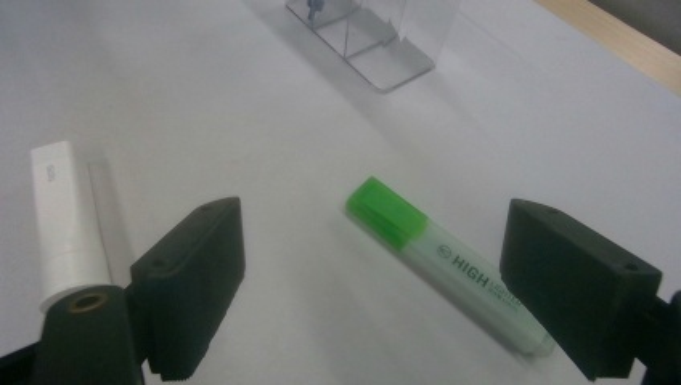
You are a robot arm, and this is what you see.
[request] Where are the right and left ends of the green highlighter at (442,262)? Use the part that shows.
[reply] (550,352) and (355,190)
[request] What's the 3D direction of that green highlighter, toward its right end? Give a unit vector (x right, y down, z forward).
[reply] [0.72, 0.62, -0.31]
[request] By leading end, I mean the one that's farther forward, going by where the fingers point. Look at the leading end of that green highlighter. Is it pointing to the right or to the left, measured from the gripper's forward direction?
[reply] To the left.
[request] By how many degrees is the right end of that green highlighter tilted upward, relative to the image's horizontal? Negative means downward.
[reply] -40
